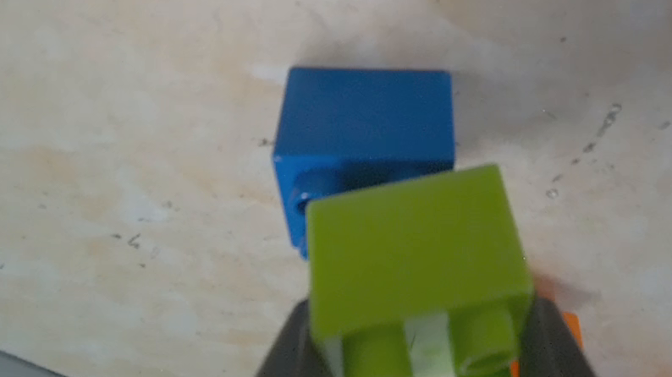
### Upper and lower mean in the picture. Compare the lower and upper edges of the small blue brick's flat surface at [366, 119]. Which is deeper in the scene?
upper

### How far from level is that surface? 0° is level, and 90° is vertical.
88°

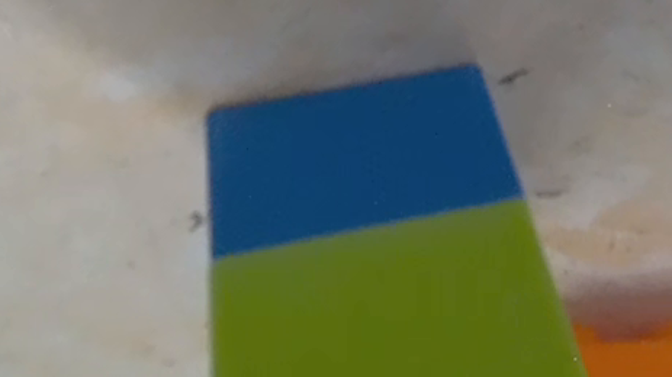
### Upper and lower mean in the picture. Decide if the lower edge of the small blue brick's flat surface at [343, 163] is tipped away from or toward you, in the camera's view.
toward

